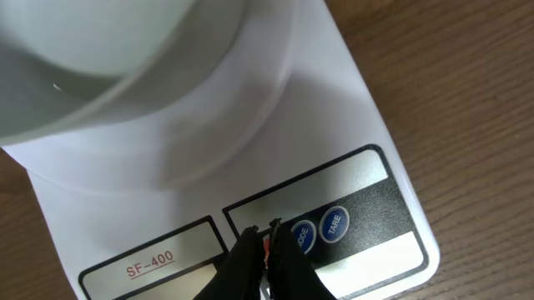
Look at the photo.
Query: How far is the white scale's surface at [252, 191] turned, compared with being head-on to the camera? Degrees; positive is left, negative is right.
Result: 8
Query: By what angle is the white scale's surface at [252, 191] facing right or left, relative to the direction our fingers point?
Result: Left by 5 degrees
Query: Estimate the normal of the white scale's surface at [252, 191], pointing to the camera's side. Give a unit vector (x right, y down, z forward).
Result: [-0.08, 0.04, -1.00]
